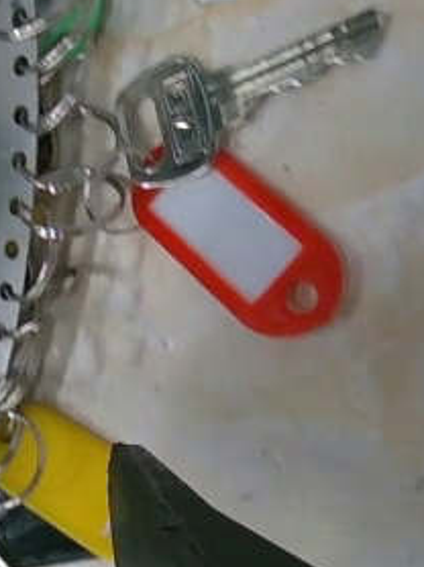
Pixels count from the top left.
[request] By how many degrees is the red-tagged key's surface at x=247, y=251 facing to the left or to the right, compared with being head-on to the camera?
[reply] Left by 19°.
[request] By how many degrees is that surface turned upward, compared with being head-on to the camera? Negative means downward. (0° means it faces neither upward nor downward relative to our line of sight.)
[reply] 3
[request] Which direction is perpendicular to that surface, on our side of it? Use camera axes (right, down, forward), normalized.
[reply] (-0.37, -0.02, -0.93)
